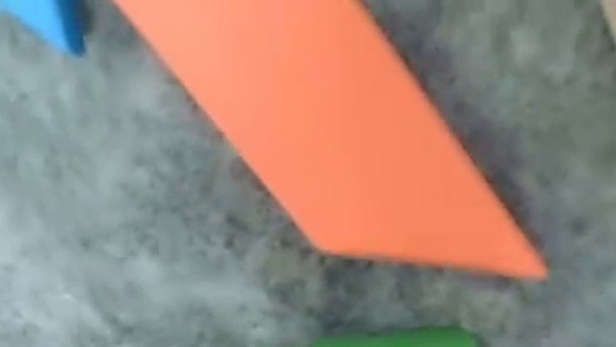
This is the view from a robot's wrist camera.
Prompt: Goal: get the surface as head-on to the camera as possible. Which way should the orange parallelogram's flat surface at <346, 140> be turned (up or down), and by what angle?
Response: Turn it 6 degrees up

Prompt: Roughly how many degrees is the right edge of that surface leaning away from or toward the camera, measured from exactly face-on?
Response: 1 degree toward the camera

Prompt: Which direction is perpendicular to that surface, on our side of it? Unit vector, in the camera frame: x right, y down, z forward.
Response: [-0.07, 0.14, -0.99]

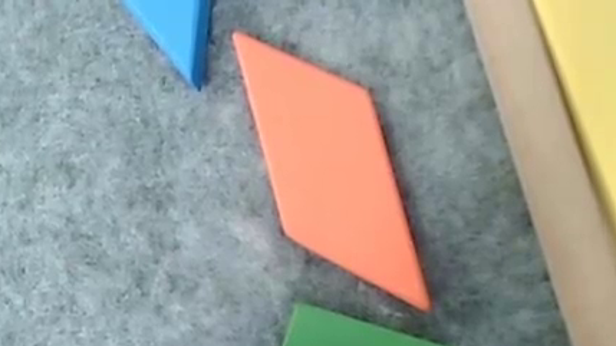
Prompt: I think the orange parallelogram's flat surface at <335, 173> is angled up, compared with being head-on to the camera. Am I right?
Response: Yes

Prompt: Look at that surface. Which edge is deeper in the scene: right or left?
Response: The left edge

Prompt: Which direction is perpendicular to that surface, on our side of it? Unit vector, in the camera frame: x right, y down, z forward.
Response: [-0.20, -0.27, -0.94]

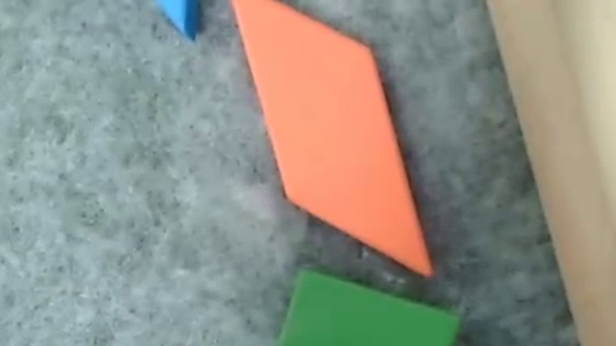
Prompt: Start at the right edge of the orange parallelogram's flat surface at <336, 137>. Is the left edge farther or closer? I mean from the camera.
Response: Farther

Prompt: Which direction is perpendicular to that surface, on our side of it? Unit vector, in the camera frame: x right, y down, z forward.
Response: [-0.20, -0.12, -0.97]

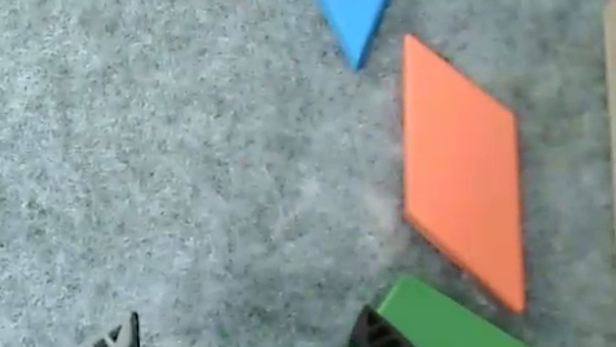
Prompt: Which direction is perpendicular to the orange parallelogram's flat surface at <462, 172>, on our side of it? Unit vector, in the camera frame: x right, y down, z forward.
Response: [-0.06, -0.30, -0.95]

